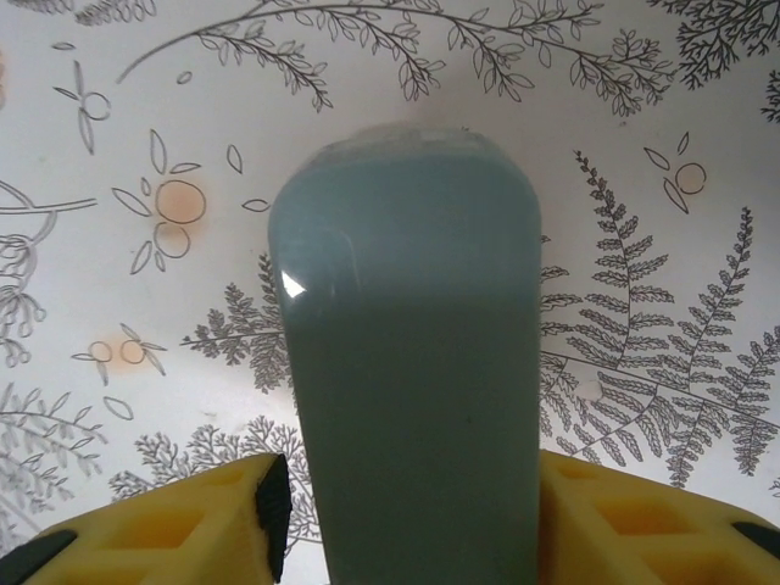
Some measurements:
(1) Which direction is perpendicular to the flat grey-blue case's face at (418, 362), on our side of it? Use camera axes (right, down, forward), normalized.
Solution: (-0.02, 0.27, -0.96)
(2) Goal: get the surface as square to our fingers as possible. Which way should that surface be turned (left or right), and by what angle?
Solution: turn it right by 1 degree
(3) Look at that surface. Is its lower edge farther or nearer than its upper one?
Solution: farther
